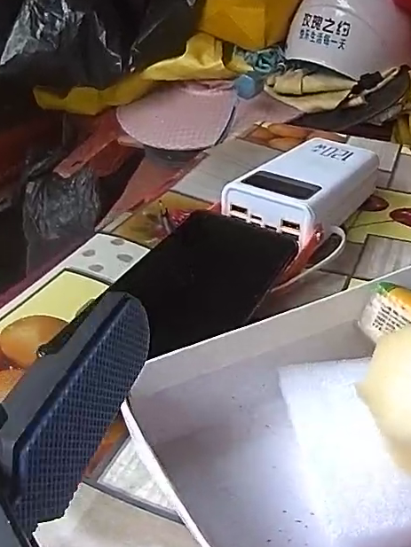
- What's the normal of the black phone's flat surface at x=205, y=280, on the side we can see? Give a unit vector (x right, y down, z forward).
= [0.02, -0.82, -0.58]
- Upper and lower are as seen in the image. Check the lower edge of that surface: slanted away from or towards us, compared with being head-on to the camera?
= towards
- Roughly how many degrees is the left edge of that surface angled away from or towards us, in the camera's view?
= towards by 1°
